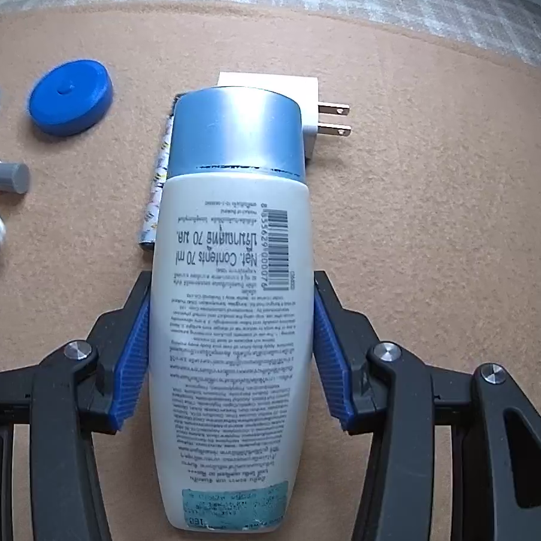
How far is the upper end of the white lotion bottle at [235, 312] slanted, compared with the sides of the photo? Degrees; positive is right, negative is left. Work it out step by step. Ends: upper [241, 86]; lower [228, 533]
Result: 2
